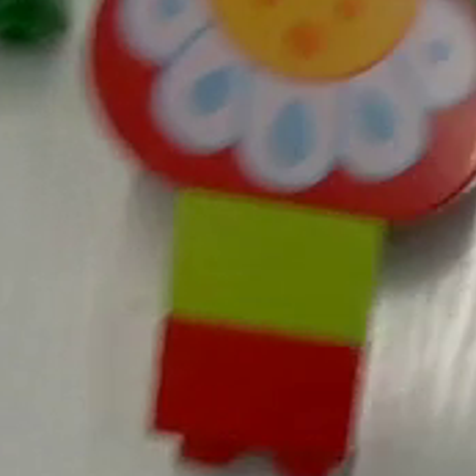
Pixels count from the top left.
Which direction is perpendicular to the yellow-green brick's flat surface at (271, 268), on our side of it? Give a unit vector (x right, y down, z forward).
(-0.20, -0.06, -0.98)
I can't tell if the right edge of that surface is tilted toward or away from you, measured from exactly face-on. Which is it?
Toward.
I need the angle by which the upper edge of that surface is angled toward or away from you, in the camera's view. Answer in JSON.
{"direction": "away", "degrees": 2}
